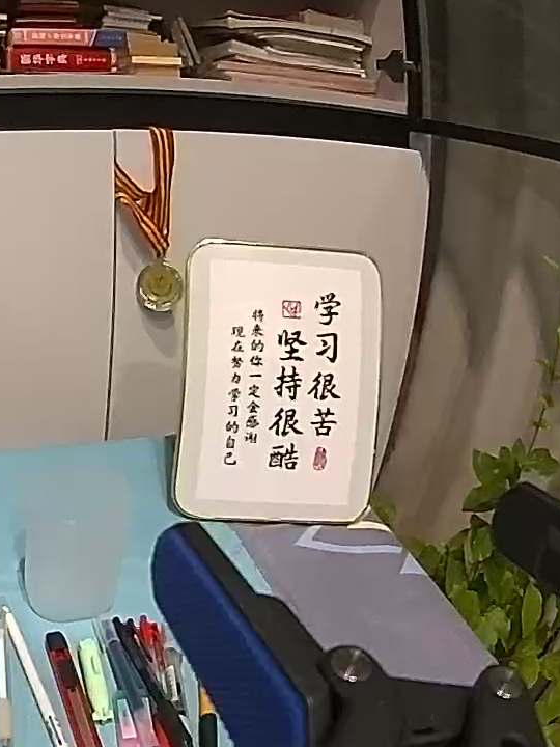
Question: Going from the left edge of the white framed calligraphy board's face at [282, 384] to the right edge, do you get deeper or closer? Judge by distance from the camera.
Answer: Deeper

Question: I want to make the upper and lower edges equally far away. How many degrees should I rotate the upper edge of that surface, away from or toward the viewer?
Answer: Turn it 1° toward the viewer

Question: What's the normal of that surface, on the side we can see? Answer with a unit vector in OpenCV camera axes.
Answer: [0.26, -0.03, -0.97]

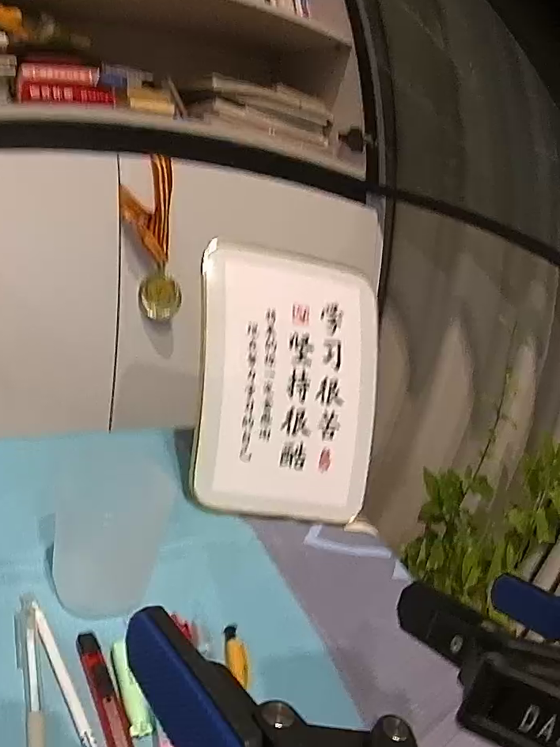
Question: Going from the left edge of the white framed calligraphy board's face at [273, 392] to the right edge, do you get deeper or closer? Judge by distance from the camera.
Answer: Deeper

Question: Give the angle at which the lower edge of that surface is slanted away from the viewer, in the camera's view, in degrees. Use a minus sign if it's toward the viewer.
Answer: -1

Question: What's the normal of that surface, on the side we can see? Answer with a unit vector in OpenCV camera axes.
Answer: [0.38, -0.06, -0.93]

